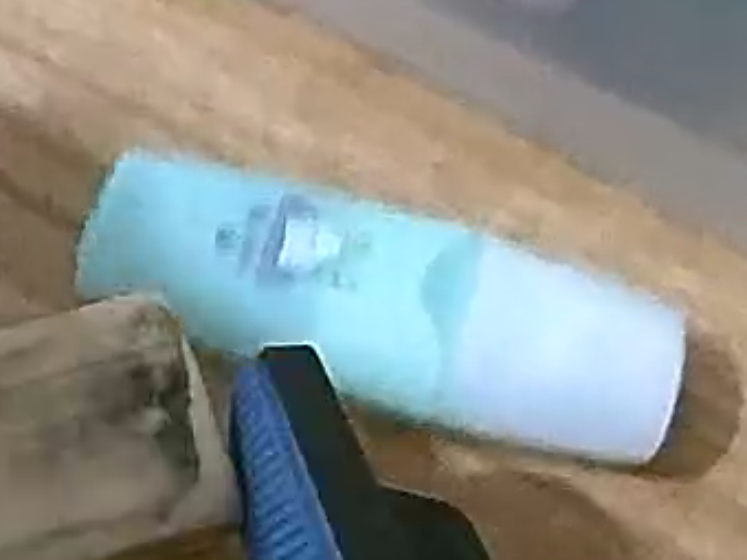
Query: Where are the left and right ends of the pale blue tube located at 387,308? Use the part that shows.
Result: 93,197 and 679,414
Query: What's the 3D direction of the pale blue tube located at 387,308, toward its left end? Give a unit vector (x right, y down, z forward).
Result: x=-0.94, y=-0.35, z=-0.02
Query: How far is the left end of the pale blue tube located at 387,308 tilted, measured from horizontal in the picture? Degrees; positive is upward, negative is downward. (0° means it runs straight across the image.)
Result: 20
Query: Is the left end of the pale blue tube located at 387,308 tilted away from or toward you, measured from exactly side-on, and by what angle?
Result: 2 degrees toward me
